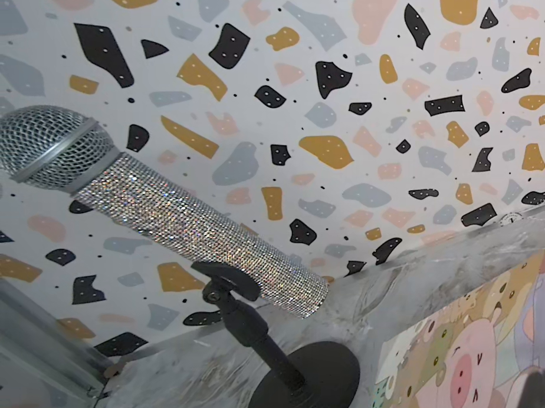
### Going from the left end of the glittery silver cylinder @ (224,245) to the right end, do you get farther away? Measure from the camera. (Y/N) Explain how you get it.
Ends: right (324,298); left (95,176)
Axis, left to right (right, down, forward): [0.77, 0.58, 0.27]
Result: Y

